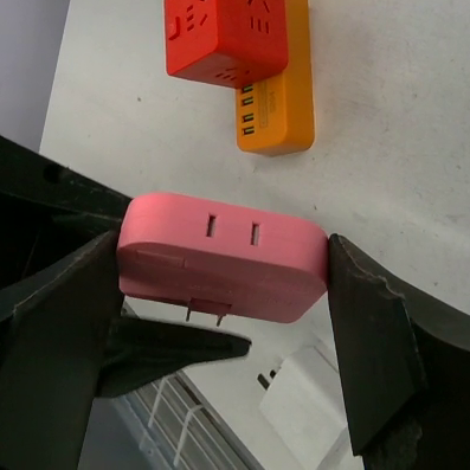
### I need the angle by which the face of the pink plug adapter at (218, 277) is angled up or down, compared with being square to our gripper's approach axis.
down by 2 degrees

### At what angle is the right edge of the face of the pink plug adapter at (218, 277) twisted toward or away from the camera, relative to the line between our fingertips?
toward by 4 degrees

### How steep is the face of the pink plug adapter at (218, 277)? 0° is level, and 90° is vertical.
64 degrees

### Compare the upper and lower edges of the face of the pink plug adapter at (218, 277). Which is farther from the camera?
lower

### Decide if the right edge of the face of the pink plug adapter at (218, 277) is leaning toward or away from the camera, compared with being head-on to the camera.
toward

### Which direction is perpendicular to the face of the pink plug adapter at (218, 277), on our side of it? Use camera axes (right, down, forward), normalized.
[-0.09, 0.85, -0.52]

